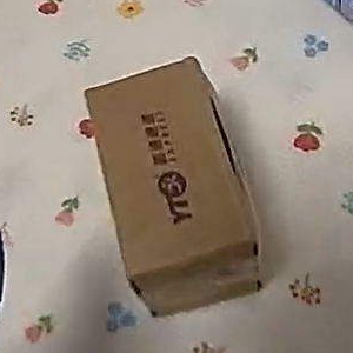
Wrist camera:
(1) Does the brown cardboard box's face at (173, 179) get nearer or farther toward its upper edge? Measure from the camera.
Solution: Farther.
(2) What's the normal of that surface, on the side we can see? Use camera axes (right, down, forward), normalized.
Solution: x=-0.15, y=-0.40, z=-0.90
